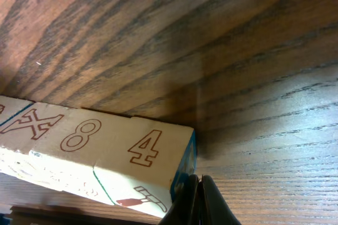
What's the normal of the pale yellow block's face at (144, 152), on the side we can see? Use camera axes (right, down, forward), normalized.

[-0.19, -0.68, -0.71]

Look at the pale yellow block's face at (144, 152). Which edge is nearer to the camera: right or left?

right

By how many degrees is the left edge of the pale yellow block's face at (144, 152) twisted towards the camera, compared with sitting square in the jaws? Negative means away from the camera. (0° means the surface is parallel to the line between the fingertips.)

-5

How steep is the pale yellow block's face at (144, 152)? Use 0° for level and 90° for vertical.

85 deg

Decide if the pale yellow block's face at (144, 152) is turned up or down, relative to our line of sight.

up

